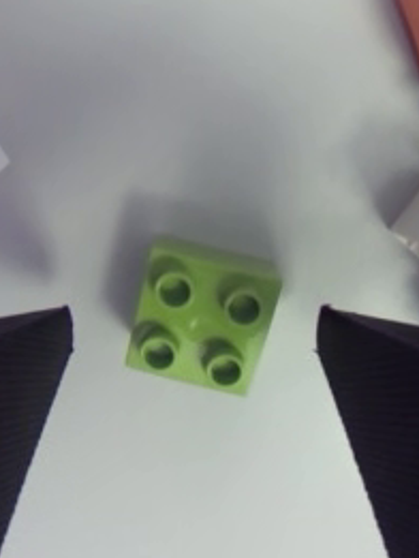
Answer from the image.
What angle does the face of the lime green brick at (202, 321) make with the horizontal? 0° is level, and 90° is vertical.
2°
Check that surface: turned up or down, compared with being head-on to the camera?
down
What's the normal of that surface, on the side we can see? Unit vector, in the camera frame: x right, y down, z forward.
[-0.06, 0.21, -0.98]
